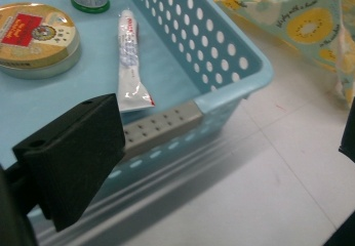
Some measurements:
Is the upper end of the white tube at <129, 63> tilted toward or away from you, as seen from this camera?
away
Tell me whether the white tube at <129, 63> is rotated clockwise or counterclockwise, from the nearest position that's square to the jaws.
CCW
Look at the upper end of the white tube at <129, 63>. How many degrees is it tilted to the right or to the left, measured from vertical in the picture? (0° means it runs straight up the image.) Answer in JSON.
{"direction": "left", "degrees": 4}
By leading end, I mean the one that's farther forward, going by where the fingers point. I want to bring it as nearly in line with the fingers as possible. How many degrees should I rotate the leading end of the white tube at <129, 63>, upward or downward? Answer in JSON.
{"turn": "down", "degrees": 47}
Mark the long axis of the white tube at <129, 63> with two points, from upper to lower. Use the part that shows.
<125, 10> and <133, 110>
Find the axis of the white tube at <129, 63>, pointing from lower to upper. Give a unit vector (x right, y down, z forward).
[-0.15, -0.87, 0.46]
